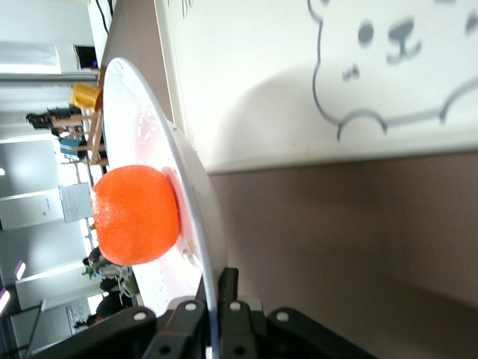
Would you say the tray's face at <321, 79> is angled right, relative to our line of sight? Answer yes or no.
no
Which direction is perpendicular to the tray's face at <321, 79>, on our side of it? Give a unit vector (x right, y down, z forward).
x=-0.86, y=0.17, z=-0.47
